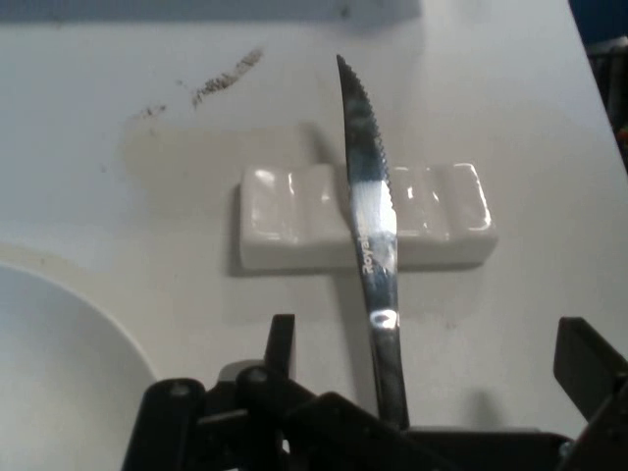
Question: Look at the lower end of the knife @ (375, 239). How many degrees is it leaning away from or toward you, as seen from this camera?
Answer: 13° toward me

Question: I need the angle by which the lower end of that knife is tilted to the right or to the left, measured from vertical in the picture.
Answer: 7° to the right

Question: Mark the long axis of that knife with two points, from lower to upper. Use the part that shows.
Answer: (398, 428) and (353, 53)

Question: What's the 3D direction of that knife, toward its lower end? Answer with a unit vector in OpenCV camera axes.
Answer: [0.09, 0.97, -0.22]

